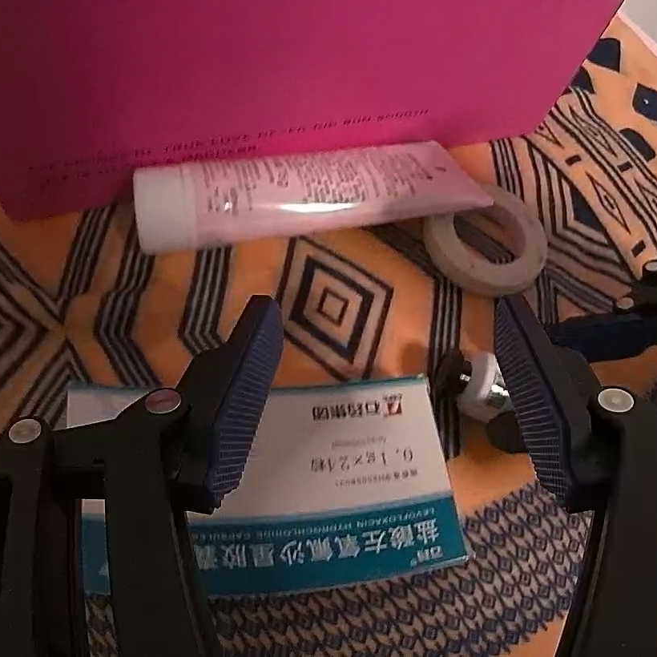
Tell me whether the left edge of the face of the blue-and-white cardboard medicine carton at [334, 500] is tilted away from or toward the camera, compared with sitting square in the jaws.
Toward
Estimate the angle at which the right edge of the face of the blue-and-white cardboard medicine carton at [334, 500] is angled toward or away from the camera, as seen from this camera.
Away by 10°
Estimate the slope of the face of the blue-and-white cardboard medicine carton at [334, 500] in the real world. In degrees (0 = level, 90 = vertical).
2°
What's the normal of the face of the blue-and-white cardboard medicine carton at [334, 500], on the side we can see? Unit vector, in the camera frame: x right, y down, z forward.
(0.17, -0.42, -0.89)
